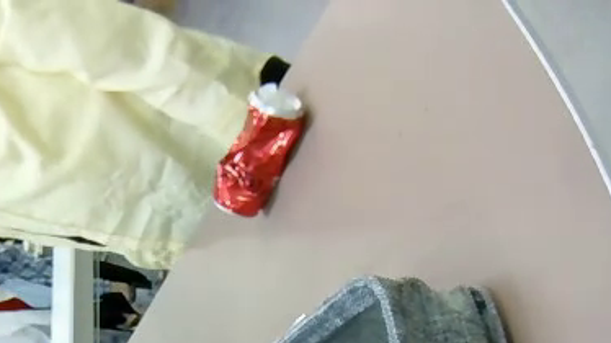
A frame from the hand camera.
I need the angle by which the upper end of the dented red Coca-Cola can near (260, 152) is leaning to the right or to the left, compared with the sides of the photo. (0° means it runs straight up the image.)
right by 25 degrees
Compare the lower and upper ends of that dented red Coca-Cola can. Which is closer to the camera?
upper
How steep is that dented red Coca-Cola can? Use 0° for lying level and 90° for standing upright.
0 degrees
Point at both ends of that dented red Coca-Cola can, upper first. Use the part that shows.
(288, 91) and (232, 213)
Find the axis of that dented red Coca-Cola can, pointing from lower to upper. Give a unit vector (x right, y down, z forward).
(0.42, -0.78, -0.46)
